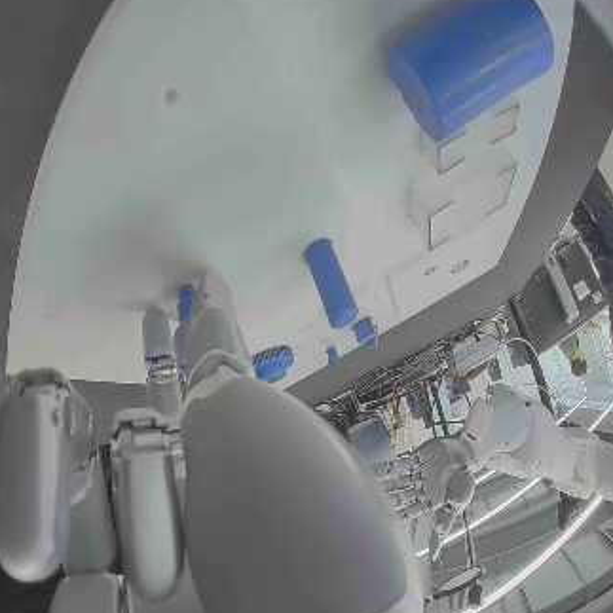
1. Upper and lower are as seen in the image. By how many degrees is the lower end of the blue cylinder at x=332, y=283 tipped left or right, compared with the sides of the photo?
Right by 23°.
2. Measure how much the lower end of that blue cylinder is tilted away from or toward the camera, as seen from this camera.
Toward by 28°.
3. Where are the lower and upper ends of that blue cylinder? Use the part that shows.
x=349, y=324 and x=314, y=242
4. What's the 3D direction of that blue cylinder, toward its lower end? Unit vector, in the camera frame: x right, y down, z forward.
(0.37, 0.82, -0.44)
